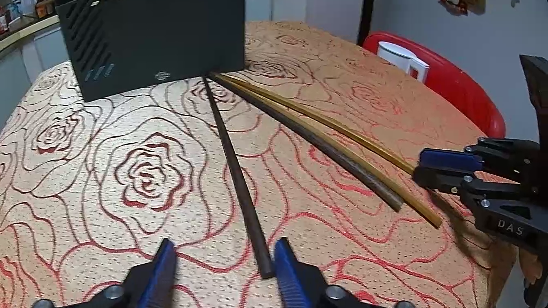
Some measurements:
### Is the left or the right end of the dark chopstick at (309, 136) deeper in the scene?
The left end

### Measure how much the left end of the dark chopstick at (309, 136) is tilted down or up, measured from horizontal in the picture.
35 deg up

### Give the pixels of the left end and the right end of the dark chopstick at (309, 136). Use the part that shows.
(208, 74) and (401, 208)

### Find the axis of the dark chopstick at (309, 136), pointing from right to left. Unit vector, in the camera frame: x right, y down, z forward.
[-0.67, -0.53, 0.52]

